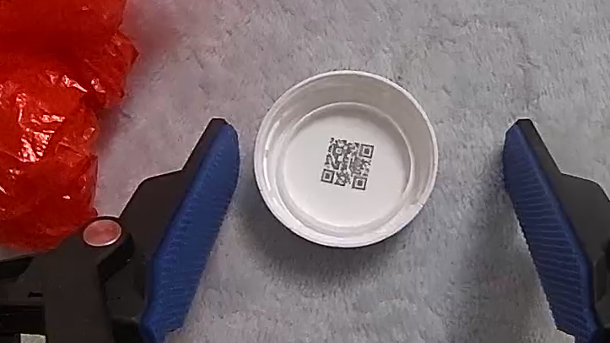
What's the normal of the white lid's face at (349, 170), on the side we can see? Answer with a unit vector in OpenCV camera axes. [-0.11, -0.24, -0.96]
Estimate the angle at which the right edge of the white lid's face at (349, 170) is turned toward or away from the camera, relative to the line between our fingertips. 0°
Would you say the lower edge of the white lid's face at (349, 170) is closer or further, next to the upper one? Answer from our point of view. closer
